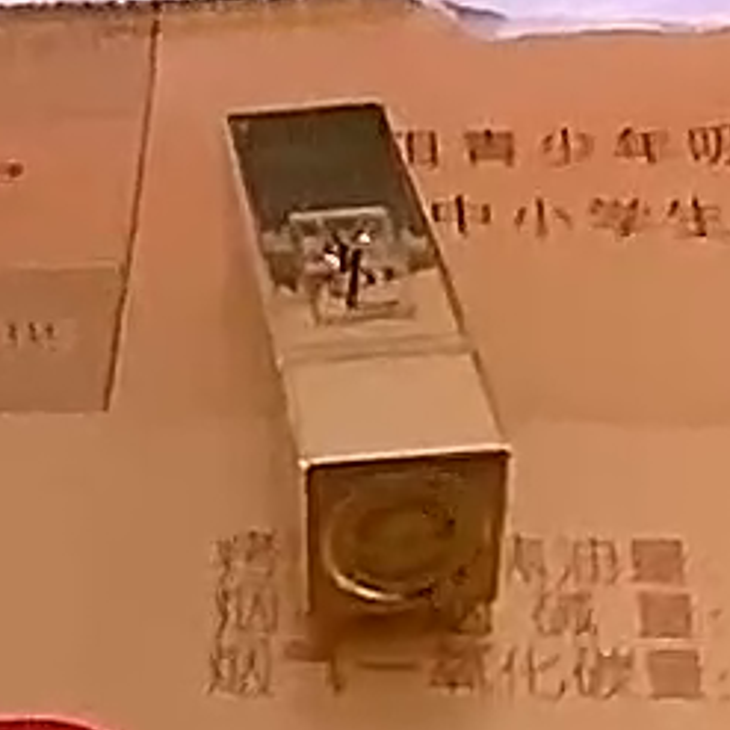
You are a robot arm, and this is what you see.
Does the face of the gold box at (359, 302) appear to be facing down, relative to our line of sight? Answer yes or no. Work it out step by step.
Normal (right, down, forward): (-0.04, -0.79, -0.62)
Result: No
